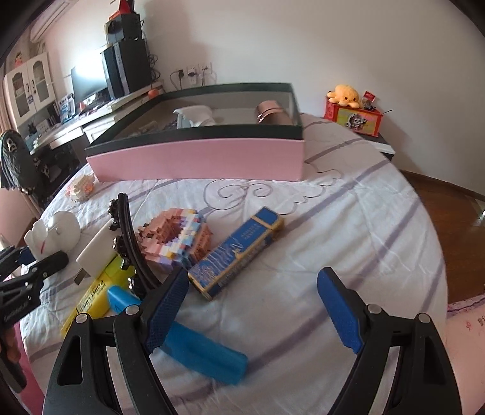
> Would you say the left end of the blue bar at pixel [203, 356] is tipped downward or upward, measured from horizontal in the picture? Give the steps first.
Ends: left [163, 332]; right [245, 375]
Result: Up
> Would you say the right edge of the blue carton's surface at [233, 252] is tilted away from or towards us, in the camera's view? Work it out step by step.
Normal (right, down, forward): [-0.09, -0.68, -0.73]
Result: Towards
